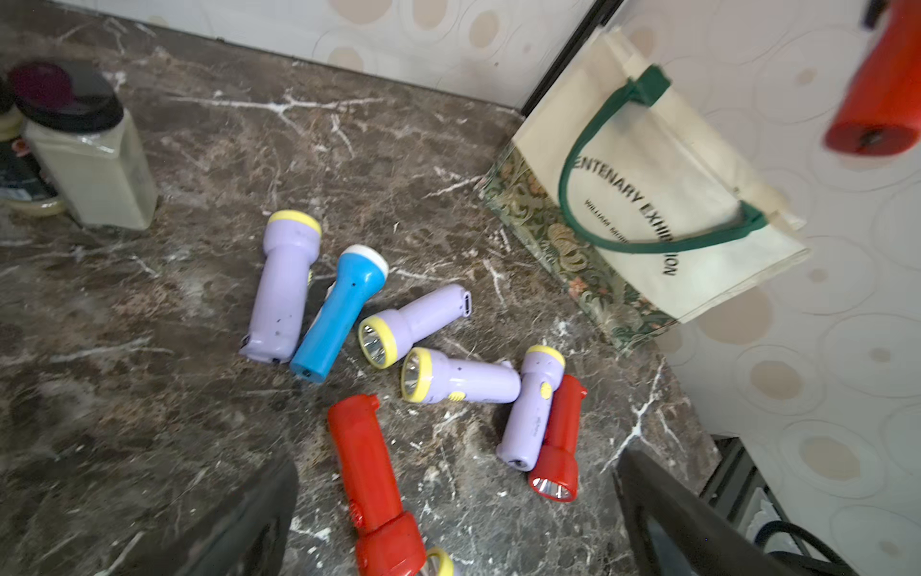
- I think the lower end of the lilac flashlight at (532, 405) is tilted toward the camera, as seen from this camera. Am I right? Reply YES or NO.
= YES
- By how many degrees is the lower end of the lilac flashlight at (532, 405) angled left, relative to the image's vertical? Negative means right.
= 15
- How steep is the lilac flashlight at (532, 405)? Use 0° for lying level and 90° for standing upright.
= 4 deg
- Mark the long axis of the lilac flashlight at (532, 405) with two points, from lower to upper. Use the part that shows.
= (515, 468) and (548, 346)
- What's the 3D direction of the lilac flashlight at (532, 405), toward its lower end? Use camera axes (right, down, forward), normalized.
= [-0.39, 0.70, -0.60]
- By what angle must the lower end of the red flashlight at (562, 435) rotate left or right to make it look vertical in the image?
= turn it right by 9 deg
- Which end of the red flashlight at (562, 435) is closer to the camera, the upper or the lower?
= the lower end
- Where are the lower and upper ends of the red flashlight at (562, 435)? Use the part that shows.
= (552, 500) and (571, 376)
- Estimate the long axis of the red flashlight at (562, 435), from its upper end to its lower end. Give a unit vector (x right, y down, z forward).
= [-0.37, 0.62, -0.69]
